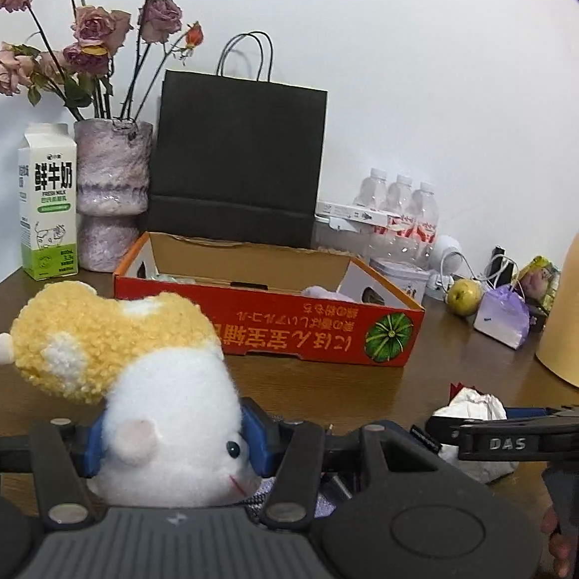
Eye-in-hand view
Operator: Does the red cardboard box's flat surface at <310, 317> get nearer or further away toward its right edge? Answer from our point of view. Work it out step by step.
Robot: Normal (right, down, forward): x=0.21, y=0.37, z=-0.90
Result: Further away.
